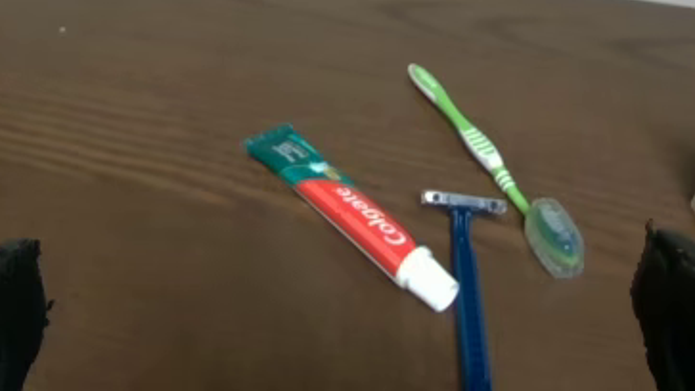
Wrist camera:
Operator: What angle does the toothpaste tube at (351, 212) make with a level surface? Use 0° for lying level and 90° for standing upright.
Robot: 3°
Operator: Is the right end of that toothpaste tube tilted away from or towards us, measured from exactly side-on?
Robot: towards
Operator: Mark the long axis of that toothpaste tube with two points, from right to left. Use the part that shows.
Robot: (450, 303) and (260, 127)
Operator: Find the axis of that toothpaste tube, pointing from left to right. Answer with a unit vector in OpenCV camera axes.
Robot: (0.63, 0.55, -0.55)
